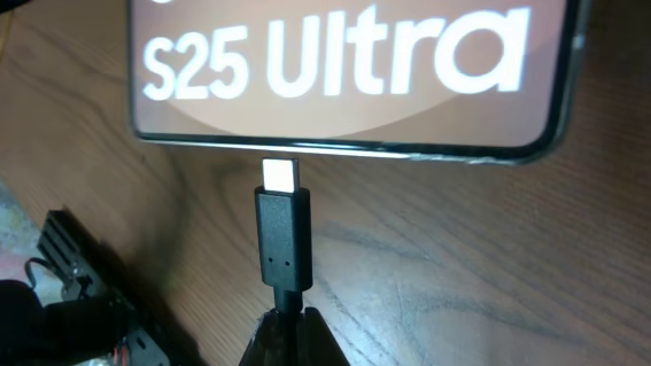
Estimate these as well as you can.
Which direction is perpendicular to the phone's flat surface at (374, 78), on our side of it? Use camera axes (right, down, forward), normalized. x=-0.42, y=0.12, z=-0.90
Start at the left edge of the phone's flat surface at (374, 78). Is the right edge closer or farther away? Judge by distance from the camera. closer
